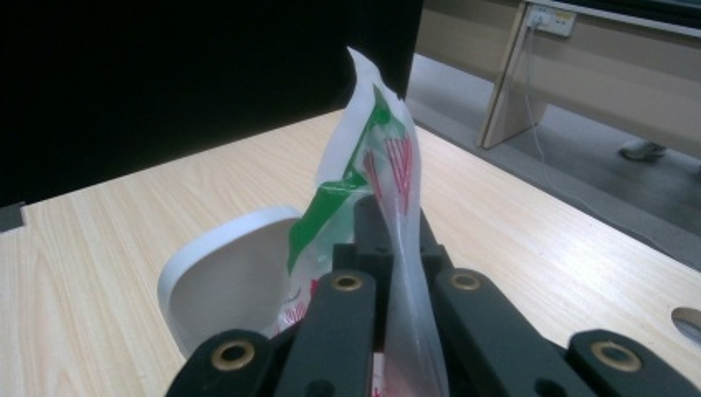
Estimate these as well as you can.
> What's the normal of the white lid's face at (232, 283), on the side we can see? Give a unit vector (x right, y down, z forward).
x=0.68, y=0.51, z=-0.53
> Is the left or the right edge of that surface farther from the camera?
Right.
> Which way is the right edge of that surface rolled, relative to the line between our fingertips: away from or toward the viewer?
Away.
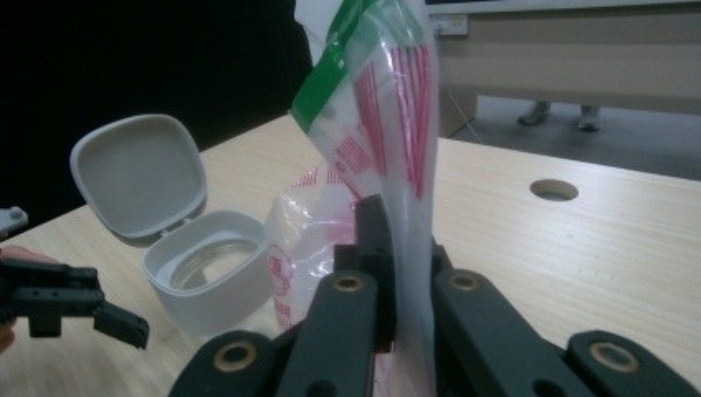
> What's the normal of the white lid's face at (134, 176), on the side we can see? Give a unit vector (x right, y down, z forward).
x=0.80, y=0.25, z=-0.55
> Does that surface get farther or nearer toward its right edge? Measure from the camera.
Farther.
